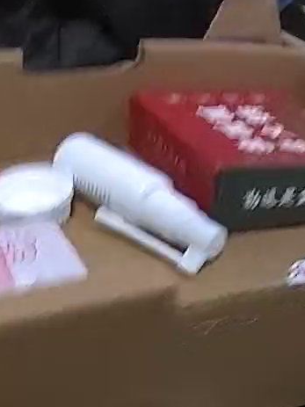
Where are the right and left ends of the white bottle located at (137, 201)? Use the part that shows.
(211, 263) and (61, 142)
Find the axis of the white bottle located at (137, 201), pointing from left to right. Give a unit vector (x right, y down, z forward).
(0.69, 0.57, -0.45)
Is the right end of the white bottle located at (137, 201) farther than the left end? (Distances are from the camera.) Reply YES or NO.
NO
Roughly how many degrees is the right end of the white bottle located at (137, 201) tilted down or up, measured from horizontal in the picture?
down by 39°
